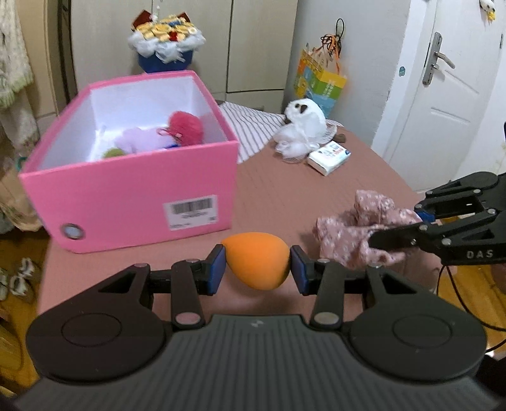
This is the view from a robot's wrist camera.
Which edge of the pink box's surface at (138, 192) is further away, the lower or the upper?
Lower.
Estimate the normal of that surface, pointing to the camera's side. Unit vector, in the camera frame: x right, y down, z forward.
x=0.34, y=0.69, z=-0.64
